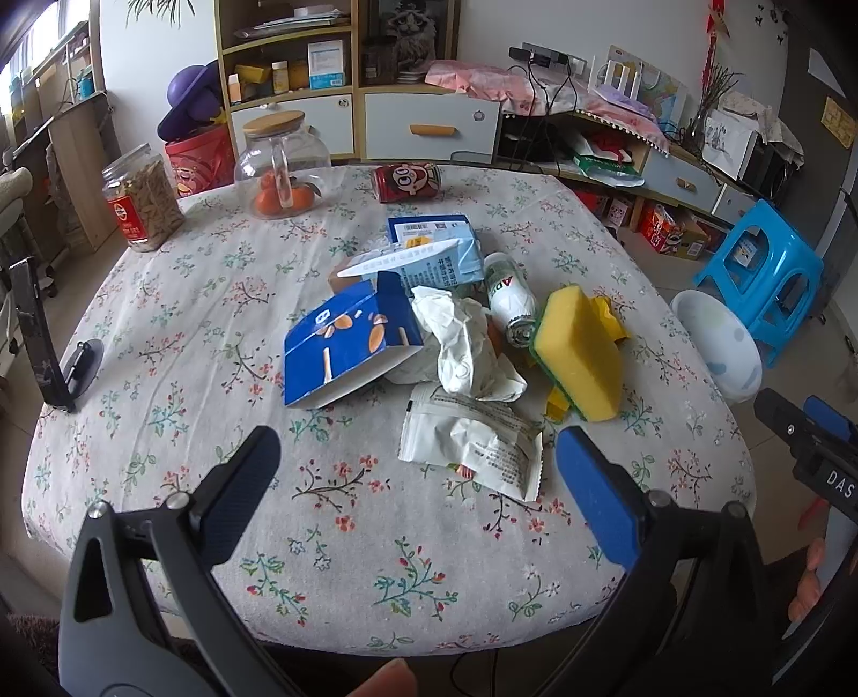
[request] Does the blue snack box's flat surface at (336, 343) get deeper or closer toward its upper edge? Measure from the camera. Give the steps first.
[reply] Normal (right, down, forward): [-0.46, -0.43, -0.77]
Result: deeper
